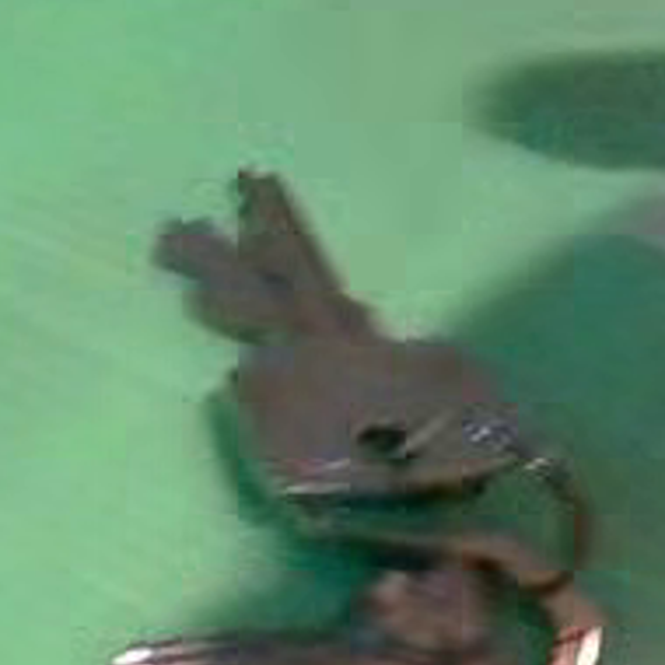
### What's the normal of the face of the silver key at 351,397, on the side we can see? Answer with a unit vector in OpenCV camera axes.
[0.23, -0.77, -0.60]

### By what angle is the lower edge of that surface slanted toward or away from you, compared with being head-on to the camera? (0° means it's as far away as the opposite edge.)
toward me by 50 degrees

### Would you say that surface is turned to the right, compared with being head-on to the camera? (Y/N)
Y

